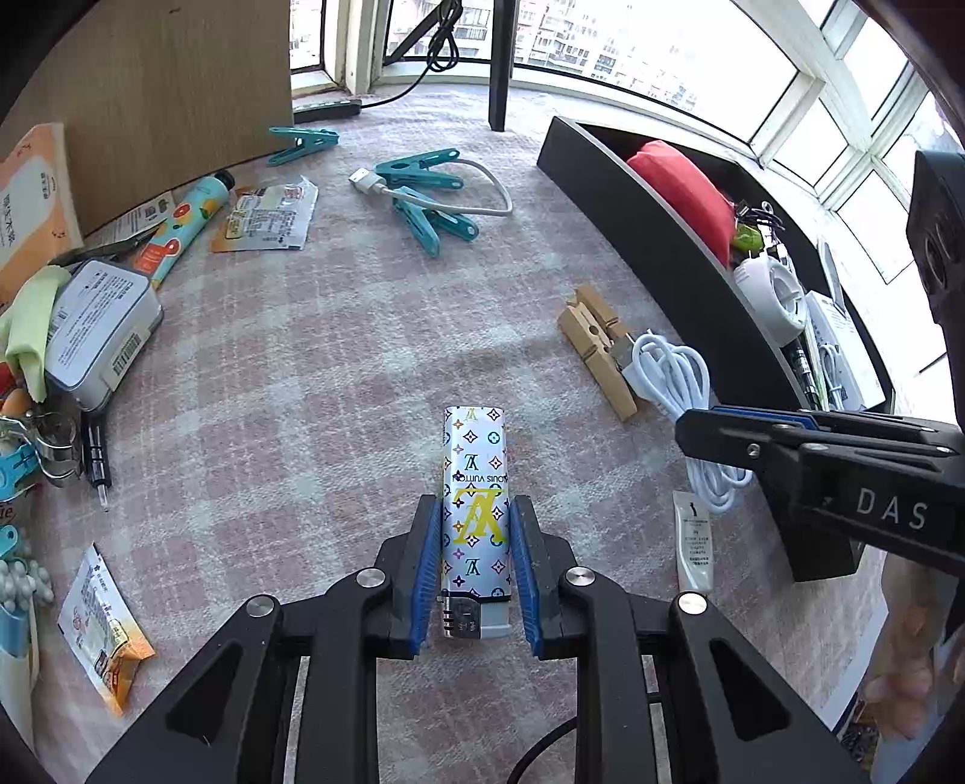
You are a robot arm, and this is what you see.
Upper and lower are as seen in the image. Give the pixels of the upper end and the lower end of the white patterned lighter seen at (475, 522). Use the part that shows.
(476, 406) and (474, 638)
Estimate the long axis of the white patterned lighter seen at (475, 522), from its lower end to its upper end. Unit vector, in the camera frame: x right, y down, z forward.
x=0.00, y=-0.85, z=0.53
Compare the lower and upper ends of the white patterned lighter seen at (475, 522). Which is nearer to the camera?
The lower end
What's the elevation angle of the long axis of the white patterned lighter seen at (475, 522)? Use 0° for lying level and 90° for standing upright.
6 degrees
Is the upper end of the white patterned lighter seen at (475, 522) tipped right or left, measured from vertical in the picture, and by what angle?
1 degree right
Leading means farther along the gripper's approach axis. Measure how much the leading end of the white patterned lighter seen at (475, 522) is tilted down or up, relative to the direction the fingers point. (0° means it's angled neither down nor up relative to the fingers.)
45 degrees up
